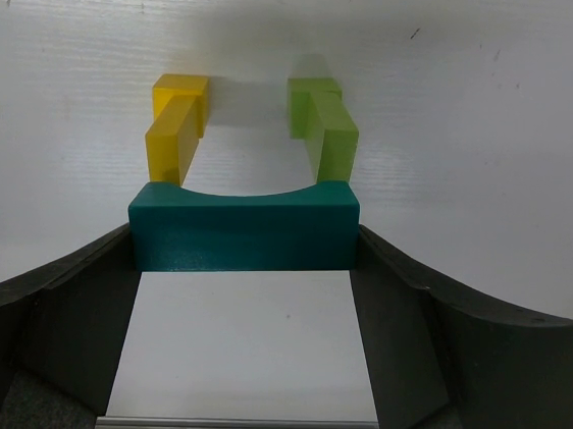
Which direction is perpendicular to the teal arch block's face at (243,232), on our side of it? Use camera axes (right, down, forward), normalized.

[0.06, 0.35, -0.94]

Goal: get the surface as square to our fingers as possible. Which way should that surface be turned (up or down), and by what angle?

Turn it 34 degrees down

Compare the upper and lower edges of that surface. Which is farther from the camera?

Lower

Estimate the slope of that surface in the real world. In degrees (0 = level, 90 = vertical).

13 degrees

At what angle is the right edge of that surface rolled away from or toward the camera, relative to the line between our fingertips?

1 degree away

